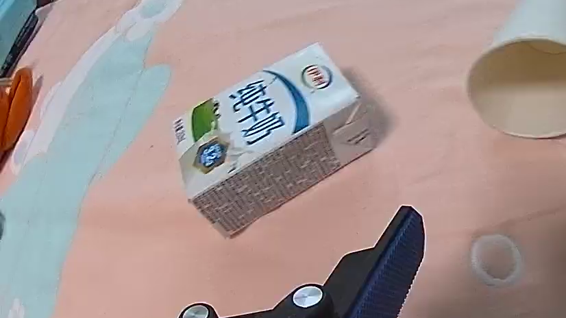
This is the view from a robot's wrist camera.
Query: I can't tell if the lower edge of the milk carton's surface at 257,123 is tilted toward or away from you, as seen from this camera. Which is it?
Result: Toward.
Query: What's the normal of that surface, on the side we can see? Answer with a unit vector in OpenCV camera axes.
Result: x=-0.34, y=-0.59, z=-0.74
